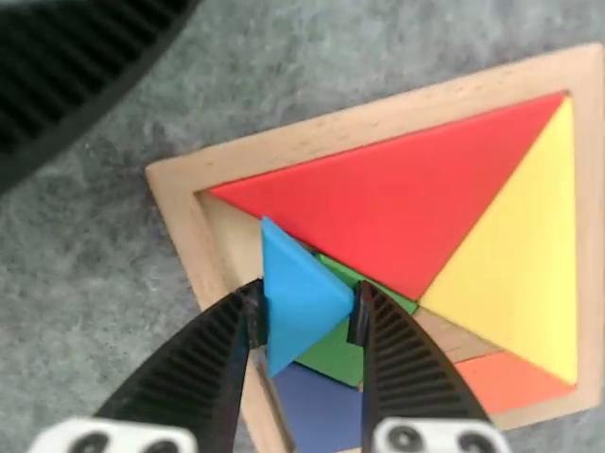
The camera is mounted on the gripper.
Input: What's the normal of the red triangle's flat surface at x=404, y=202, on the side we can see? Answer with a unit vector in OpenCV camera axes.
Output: (0.09, 0.34, -0.94)
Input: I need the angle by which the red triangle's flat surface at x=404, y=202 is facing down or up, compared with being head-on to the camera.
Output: 18 degrees down
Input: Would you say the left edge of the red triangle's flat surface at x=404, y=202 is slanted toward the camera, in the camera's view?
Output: yes
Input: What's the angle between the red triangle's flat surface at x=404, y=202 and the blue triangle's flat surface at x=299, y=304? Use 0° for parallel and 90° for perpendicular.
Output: 11 degrees
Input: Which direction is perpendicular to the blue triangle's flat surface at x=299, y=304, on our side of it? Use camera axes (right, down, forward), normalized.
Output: (-0.10, 0.37, -0.92)
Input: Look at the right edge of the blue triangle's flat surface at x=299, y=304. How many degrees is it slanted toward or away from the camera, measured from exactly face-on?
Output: 7 degrees toward the camera
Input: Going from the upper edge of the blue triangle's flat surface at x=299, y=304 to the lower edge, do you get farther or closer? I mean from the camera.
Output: farther
